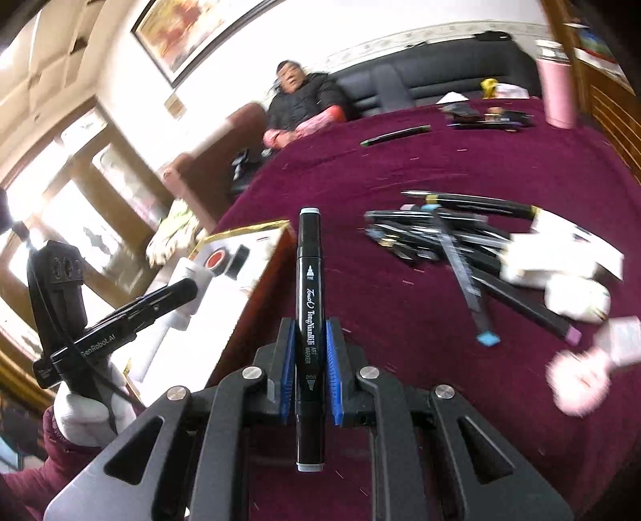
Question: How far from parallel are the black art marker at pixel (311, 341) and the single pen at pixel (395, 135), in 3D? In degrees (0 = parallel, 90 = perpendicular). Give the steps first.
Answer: Ends: upper (310, 208); lower (310, 471)
Axis, lower to upper (right, down, forward): [-0.02, -0.91, 0.42]
Other ends: right (430, 127); left (360, 144)
Other axis, left to right: [0.86, -0.12, -0.49]
Result: 83 degrees

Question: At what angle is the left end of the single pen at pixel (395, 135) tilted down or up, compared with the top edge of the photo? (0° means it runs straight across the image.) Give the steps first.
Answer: Ends: left (360, 144); right (430, 127)
Result: Down by 14 degrees

